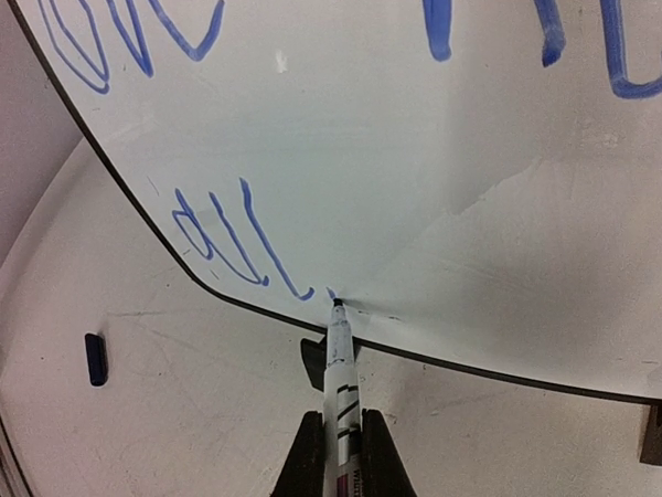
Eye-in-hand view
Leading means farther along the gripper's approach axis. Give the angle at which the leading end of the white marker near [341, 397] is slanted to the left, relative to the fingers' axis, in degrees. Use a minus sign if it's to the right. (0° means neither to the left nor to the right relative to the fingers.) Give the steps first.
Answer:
Ends: upper [339, 298]; lower [344, 496]
Axis, lower to upper (right, down, forward): [0.01, -0.50, 0.86]
Fingers: [0.03, -0.48, 0.88]
Result: 1
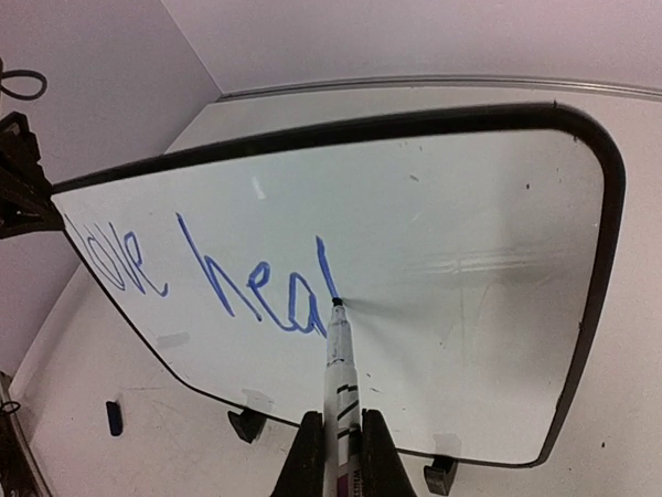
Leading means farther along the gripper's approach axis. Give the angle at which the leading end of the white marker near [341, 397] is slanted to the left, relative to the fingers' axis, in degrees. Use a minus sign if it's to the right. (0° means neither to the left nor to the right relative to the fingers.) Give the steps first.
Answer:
Ends: upper [339, 298]; lower [343, 496]
Axis, lower to upper (right, down, forward): [0.01, -0.40, 0.91]
Fingers: [0.03, -0.48, 0.88]
Result: 1
